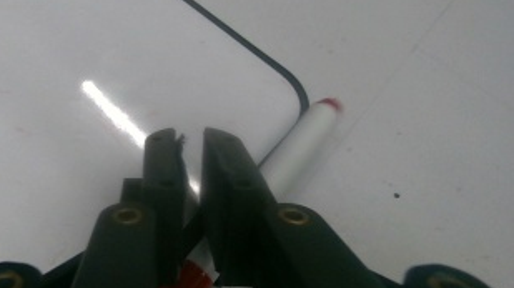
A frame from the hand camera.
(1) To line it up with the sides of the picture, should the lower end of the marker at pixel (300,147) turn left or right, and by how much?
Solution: Turn it right by 37 deg.
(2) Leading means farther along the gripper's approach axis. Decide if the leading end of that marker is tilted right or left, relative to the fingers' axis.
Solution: Right.
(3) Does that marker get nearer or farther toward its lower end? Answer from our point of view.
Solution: Nearer.
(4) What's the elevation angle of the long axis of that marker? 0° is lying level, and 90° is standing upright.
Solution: 2 deg.
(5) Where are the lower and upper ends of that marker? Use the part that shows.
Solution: (266,191) and (336,99)
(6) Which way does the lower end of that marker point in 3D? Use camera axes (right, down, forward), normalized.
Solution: (-0.50, 0.61, -0.61)
